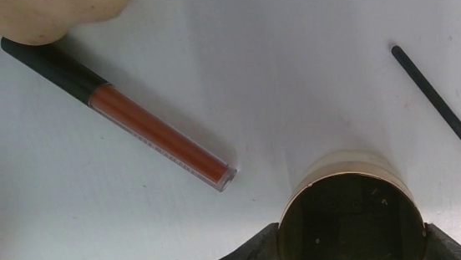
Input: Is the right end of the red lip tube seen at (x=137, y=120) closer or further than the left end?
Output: Closer
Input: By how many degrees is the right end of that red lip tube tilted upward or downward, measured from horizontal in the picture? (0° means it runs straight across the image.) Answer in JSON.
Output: {"direction": "down", "degrees": 34}
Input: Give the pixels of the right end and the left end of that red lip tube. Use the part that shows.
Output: (x=229, y=183) and (x=8, y=32)
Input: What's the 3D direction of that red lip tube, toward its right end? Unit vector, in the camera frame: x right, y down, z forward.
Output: (0.79, 0.58, -0.17)
